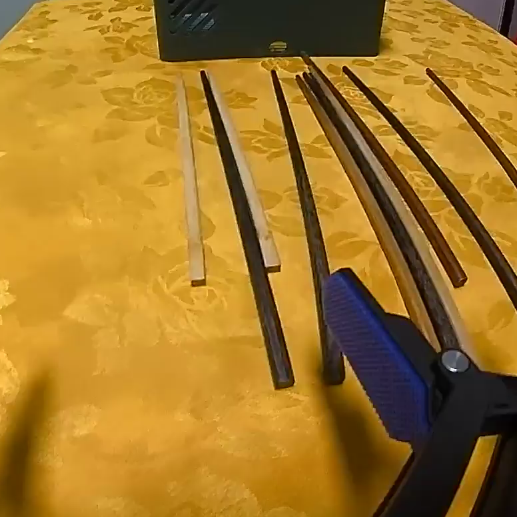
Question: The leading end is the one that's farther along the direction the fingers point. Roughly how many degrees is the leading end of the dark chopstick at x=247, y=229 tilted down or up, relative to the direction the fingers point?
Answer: 21 degrees up.

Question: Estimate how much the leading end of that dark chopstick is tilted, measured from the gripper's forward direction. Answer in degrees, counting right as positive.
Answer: -1

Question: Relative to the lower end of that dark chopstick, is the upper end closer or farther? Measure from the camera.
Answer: Farther.

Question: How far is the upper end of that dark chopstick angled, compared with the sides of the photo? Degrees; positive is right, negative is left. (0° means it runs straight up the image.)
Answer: -14

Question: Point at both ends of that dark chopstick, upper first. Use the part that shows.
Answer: x=201, y=70 and x=284, y=388

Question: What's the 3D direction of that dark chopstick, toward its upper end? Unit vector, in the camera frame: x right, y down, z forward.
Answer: (-0.21, -0.77, 0.61)

